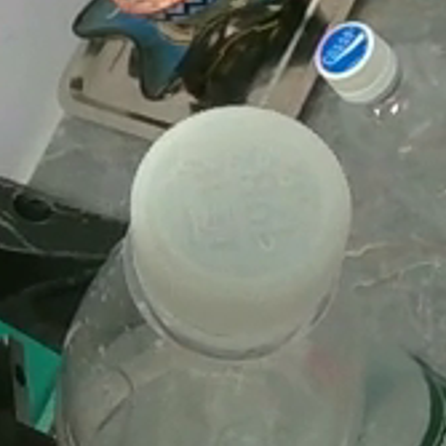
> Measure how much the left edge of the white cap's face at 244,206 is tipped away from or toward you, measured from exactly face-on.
1° toward
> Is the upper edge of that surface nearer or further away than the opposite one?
further away
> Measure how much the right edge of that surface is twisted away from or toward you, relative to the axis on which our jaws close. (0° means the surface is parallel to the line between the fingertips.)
0°
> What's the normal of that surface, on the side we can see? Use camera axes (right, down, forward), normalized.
(-0.01, -0.43, -0.90)
